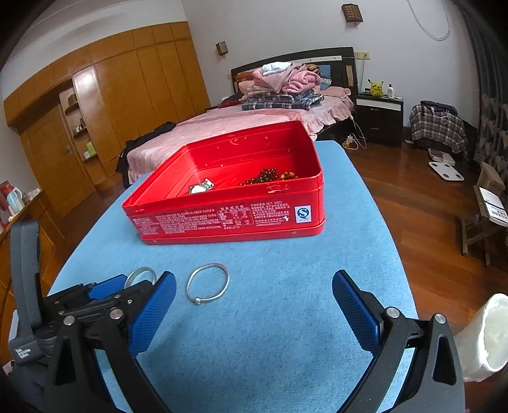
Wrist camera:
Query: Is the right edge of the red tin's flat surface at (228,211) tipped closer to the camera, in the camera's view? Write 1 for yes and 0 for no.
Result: 1
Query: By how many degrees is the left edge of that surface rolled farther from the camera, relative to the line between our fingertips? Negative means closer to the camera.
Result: 7
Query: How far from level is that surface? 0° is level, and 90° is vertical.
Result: 90 degrees
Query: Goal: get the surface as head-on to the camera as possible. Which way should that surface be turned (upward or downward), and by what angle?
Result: turn it 39 degrees up
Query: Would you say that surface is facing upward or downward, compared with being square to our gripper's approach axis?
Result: down
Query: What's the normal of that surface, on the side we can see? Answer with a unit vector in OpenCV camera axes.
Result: (-0.12, 0.59, -0.79)
